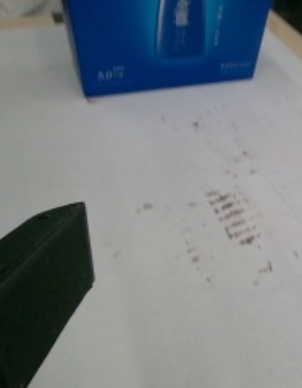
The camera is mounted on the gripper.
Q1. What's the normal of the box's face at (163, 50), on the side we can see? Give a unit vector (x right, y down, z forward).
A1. (0.27, 0.72, -0.64)

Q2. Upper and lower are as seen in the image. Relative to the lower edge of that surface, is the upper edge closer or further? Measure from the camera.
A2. Closer.

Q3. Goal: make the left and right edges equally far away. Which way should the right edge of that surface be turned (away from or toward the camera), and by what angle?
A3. Turn it toward the camera by 18°.

